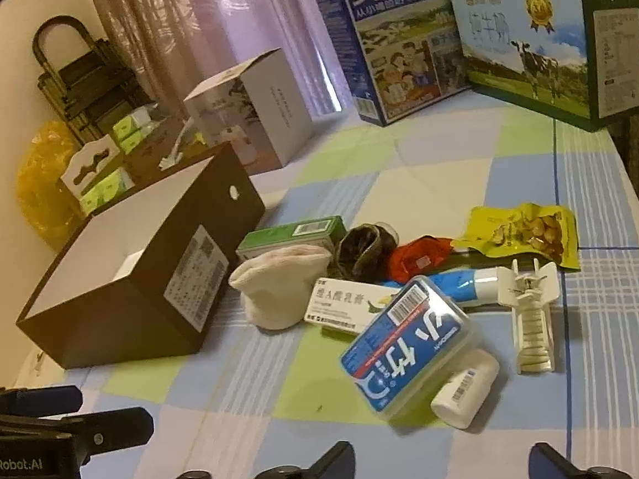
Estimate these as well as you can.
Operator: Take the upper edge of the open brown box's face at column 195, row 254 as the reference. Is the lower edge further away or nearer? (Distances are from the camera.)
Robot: nearer
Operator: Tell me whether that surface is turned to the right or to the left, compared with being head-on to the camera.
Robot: right
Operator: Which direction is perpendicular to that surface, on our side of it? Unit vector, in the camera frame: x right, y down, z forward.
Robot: (0.88, -0.18, -0.43)
